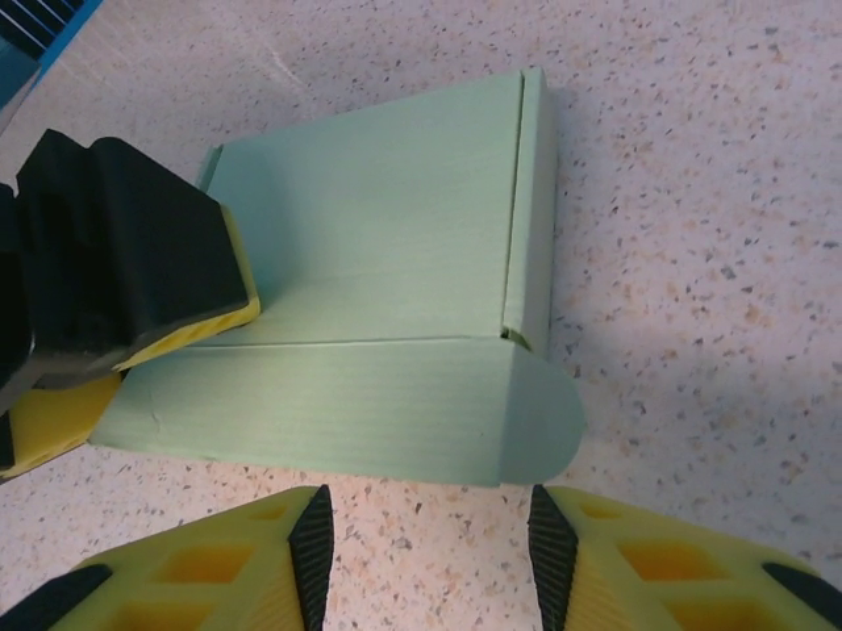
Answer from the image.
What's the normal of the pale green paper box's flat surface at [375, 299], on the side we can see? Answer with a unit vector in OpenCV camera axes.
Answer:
x=-0.39, y=-0.42, z=-0.82
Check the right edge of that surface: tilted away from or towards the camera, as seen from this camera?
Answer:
Towards
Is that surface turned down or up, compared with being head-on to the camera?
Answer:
Up
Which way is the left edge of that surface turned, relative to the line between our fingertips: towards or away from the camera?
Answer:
Away
